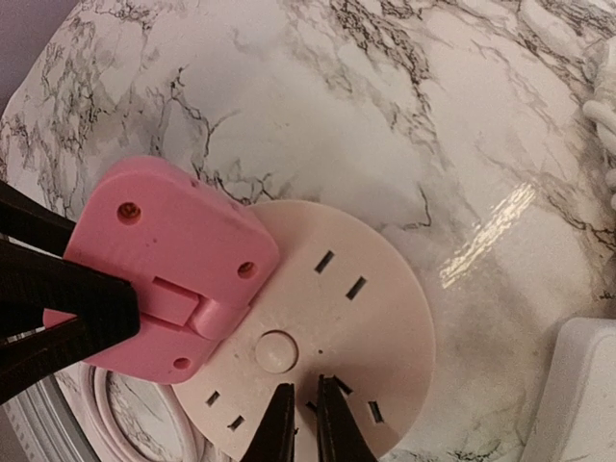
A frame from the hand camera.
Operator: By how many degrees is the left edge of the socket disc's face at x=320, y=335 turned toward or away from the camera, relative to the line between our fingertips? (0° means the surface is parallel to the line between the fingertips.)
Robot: 18 deg away from the camera
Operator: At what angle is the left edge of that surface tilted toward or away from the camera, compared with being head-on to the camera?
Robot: 14 deg away from the camera
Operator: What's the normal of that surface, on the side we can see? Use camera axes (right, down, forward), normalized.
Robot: [-0.28, -0.13, -0.95]
